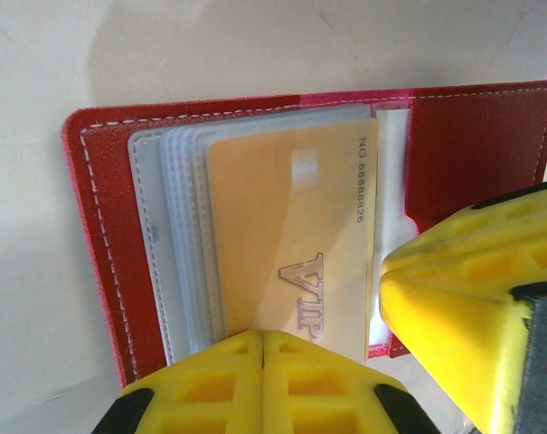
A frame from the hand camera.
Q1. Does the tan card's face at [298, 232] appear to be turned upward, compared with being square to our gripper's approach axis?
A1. yes

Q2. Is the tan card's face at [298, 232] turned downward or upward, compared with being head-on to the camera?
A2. down

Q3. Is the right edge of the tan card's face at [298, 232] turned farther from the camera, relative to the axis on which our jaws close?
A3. yes

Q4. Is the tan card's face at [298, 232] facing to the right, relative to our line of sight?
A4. yes

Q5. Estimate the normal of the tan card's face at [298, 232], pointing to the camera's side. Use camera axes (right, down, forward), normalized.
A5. [0.55, 0.24, -0.80]

